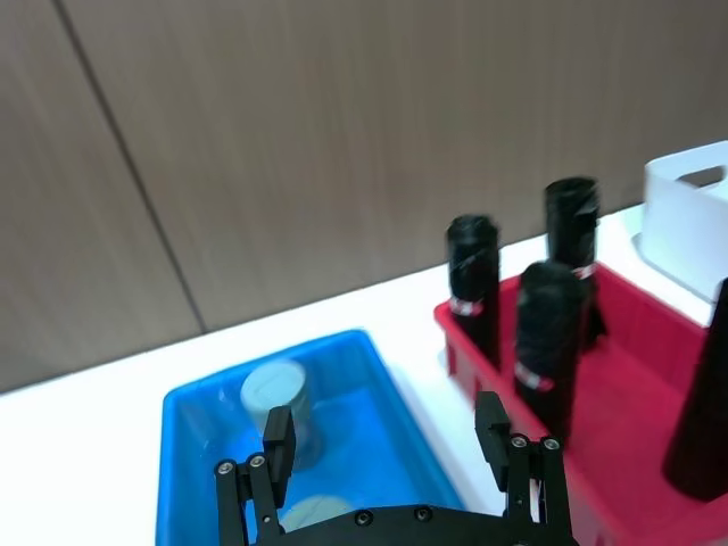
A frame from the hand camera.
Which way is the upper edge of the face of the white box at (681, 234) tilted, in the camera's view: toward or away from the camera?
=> Toward.
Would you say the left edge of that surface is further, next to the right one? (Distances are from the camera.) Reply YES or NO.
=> YES
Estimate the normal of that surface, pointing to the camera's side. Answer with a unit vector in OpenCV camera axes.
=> (-0.93, 0.34, -0.11)
